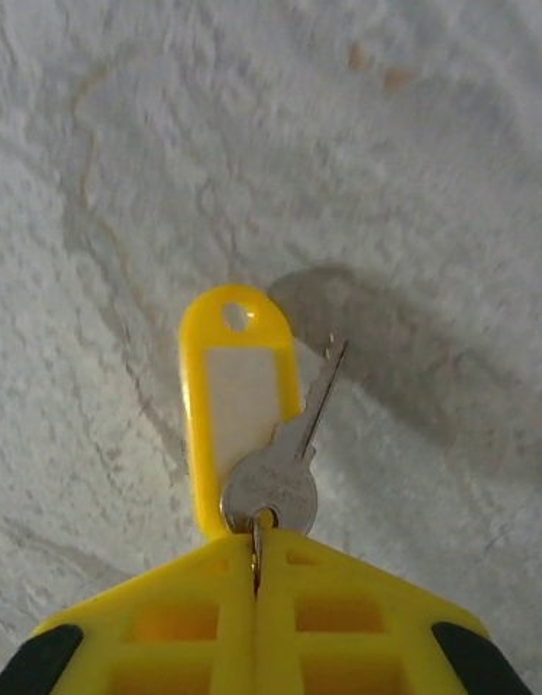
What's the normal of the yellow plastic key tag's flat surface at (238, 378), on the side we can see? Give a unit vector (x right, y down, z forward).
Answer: (0.17, -0.14, -0.98)
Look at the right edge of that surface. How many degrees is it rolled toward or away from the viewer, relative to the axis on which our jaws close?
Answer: away by 8°
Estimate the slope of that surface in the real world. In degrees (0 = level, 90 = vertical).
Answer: 22°
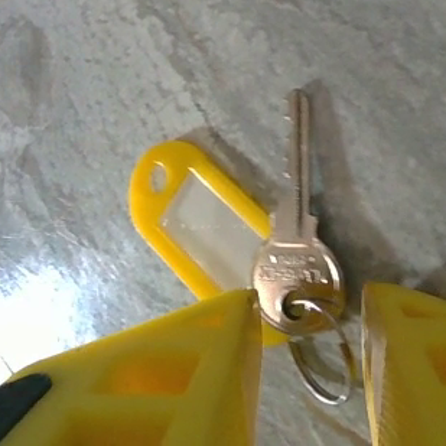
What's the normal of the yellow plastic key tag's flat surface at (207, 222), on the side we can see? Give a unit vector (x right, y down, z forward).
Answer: (-0.61, 0.19, -0.77)
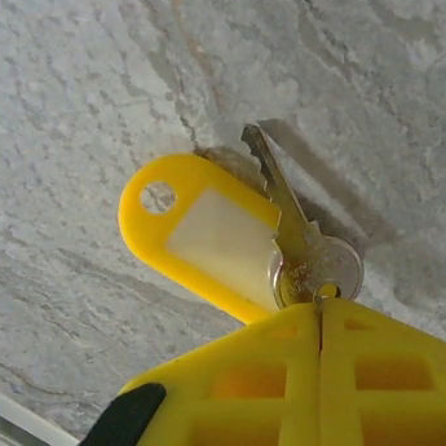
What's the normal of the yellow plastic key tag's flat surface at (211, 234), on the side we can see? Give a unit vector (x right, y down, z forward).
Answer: (-0.04, 0.37, -0.93)
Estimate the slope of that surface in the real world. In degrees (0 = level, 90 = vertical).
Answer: 18°
